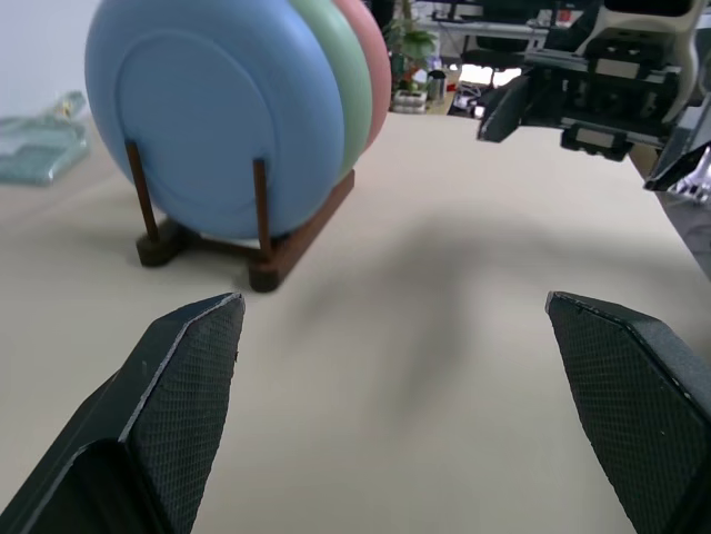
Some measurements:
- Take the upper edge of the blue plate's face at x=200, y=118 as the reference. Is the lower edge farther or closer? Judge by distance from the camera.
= farther
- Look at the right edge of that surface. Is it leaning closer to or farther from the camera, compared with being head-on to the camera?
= closer
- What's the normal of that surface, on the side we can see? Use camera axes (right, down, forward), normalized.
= x=-0.27, y=0.59, z=-0.76
